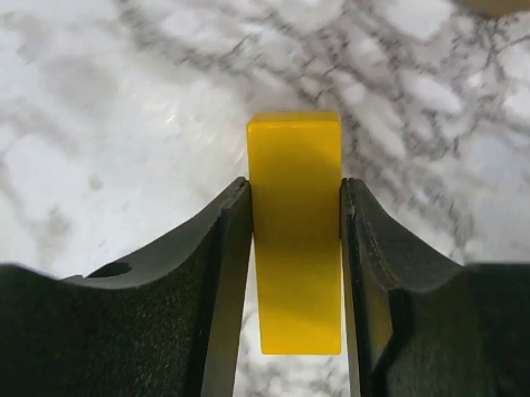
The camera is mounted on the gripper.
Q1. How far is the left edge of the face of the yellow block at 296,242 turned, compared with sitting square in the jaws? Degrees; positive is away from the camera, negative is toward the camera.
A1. 1

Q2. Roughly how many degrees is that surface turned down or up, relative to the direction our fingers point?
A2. 34 degrees up.

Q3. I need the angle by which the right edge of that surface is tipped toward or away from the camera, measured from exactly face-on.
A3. 4 degrees toward.

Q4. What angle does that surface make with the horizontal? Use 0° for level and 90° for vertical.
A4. 2 degrees.

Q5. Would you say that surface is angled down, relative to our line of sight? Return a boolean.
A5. True

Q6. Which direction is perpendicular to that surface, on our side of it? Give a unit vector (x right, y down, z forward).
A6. [-0.13, 0.42, -0.90]

